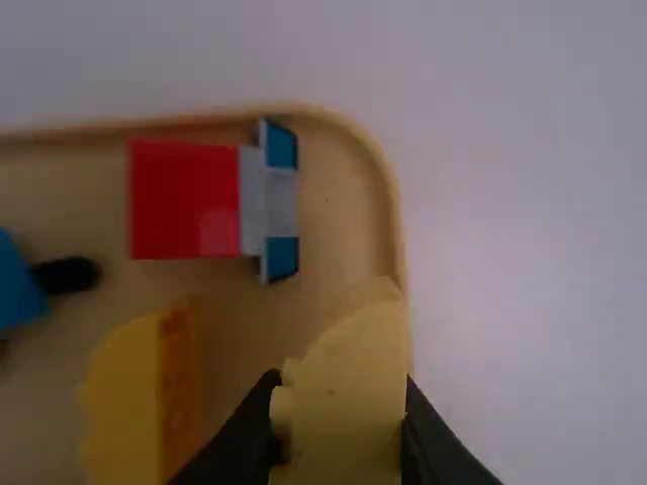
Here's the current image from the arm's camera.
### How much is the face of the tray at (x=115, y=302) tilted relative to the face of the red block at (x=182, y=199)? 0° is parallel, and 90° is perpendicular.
23°.

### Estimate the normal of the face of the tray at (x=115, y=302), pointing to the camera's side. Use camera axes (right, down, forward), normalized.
[-0.02, 0.04, -1.00]

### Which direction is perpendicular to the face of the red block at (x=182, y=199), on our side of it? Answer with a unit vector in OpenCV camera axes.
[0.37, 0.04, -0.93]

